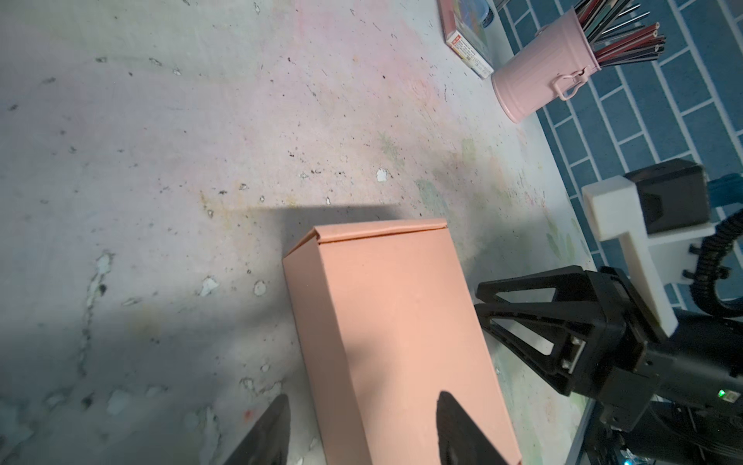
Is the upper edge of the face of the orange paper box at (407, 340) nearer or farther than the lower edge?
Farther.
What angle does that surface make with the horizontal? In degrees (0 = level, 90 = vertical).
6 deg.
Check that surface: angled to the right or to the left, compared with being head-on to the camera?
Right.
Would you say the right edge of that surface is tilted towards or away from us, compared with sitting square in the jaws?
Away.
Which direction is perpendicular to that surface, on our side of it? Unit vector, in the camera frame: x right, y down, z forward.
(0.61, -0.42, -0.67)
